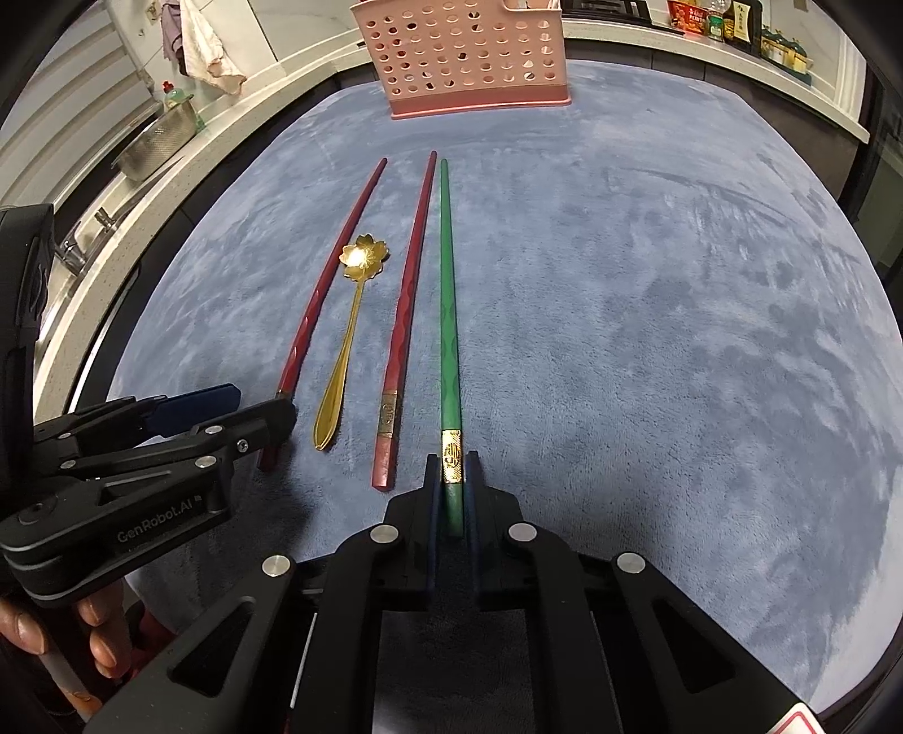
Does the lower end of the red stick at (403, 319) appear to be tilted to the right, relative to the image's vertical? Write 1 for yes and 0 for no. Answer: 0
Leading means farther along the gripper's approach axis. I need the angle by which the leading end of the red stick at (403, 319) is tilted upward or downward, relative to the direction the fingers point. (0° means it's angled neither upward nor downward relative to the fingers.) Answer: 48° upward
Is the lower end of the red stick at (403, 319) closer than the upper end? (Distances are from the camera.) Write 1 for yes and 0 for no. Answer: 1
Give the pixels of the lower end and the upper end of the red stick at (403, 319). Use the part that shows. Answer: (383, 490) and (433, 150)
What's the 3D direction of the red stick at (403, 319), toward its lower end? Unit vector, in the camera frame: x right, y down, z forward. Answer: x=-0.04, y=0.88, z=-0.48
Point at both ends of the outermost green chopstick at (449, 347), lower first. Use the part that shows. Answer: (455, 537) and (444, 158)
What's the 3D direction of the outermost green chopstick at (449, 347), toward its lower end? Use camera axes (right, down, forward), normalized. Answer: x=0.03, y=0.87, z=-0.49
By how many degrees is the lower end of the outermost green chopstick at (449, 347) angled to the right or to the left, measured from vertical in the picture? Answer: 2° to the right
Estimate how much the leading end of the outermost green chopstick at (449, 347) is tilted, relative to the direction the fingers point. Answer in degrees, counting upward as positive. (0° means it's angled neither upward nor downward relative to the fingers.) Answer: 48
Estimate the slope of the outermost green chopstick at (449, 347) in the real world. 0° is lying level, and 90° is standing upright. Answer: 1°
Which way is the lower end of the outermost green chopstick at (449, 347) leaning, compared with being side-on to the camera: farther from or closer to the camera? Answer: closer to the camera
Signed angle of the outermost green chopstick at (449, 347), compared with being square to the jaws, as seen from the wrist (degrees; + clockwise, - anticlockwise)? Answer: -2
